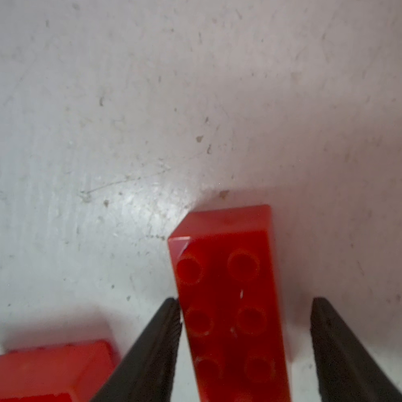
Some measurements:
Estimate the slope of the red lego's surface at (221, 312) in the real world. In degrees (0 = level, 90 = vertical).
3°.
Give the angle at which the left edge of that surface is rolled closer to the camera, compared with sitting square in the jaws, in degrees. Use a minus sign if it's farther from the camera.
-6
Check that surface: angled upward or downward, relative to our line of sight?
Downward.
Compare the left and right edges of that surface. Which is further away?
The left edge.
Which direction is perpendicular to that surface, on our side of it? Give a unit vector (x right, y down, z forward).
(-0.24, 0.31, -0.92)
